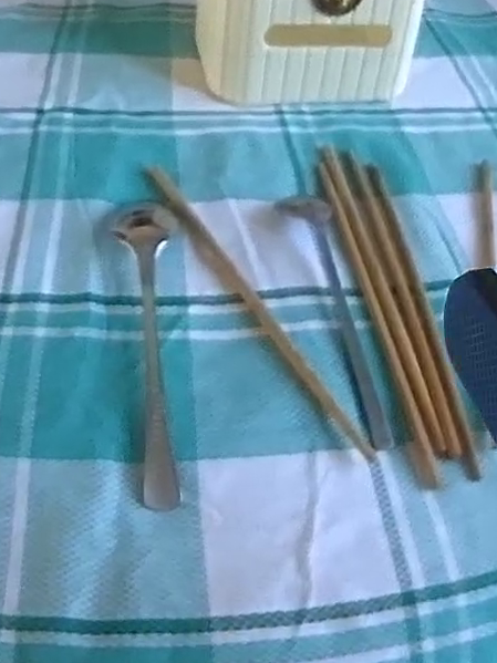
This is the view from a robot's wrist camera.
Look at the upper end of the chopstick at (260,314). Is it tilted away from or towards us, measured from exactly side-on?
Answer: away
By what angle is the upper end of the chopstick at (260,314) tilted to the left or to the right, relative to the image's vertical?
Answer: left by 37°
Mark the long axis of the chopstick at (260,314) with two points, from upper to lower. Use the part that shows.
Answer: (149,166) and (371,459)
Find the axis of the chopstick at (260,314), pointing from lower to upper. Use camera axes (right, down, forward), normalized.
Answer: [-0.51, -0.71, 0.50]
